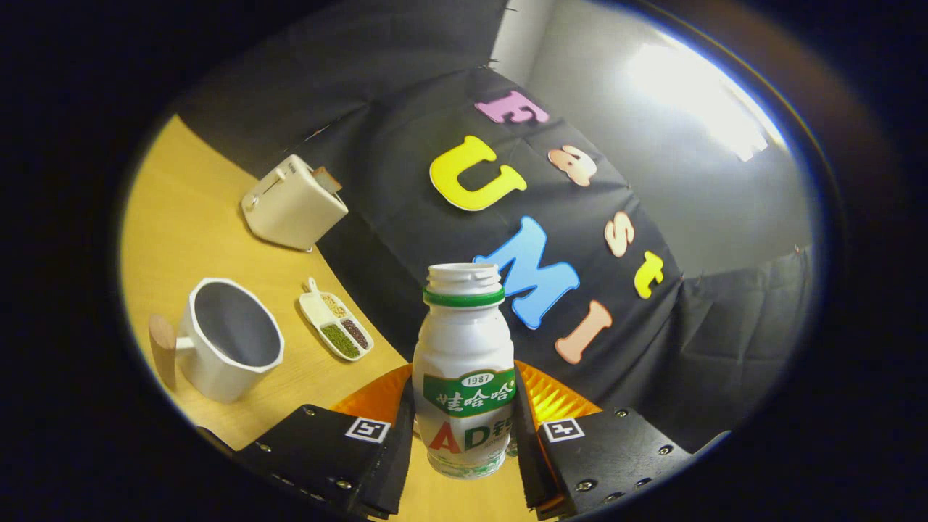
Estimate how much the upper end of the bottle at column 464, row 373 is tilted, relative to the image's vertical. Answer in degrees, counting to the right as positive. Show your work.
Ends: upper column 463, row 263; lower column 468, row 478
Result: -1

